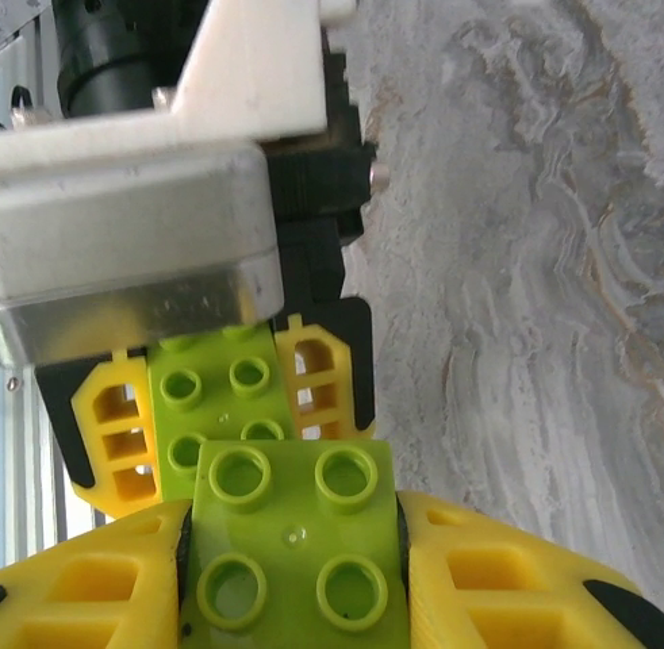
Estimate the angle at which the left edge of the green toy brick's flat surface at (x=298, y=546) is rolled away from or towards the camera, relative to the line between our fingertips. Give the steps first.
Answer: Normal (right, down, forward): (0.00, -0.51, -0.86)
Line between the fingertips: (1.00, -0.02, 0.08)
Result: away from the camera by 4°
